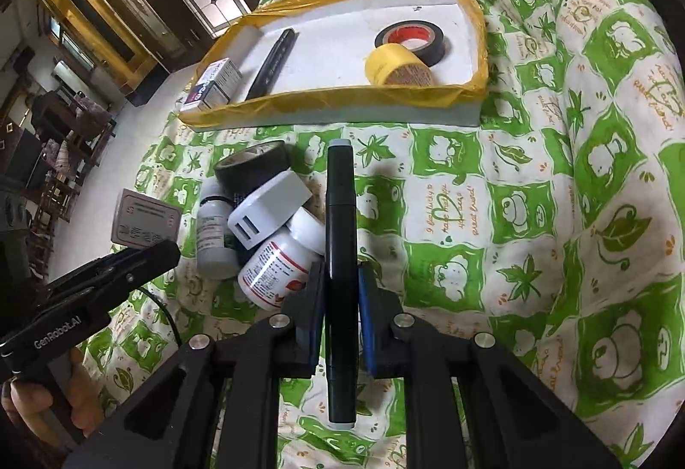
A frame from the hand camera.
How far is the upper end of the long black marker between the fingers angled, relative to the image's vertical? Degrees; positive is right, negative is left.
-1
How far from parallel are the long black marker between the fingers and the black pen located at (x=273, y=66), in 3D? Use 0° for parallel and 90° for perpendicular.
13 degrees
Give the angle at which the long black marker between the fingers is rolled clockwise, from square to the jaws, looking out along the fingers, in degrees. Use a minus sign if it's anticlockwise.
-1
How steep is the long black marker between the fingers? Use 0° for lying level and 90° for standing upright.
6 degrees
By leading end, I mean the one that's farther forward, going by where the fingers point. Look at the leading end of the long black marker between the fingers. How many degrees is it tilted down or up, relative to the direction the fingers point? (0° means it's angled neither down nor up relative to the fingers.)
58 degrees up
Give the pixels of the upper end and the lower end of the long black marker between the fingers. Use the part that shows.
(x=339, y=139) and (x=344, y=426)
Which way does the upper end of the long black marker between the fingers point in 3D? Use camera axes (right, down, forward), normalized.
(-0.02, -0.98, 0.18)
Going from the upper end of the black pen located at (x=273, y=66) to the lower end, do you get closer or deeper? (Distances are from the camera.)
closer
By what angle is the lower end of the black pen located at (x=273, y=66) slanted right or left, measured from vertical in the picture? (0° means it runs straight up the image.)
29 degrees left
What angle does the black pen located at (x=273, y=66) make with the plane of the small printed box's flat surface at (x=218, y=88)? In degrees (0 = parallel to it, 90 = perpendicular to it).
1 degree
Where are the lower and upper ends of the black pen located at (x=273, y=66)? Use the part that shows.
(x=253, y=103) and (x=294, y=29)
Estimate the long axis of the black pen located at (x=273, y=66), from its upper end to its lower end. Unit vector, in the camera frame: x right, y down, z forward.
(-0.20, 0.96, -0.22)
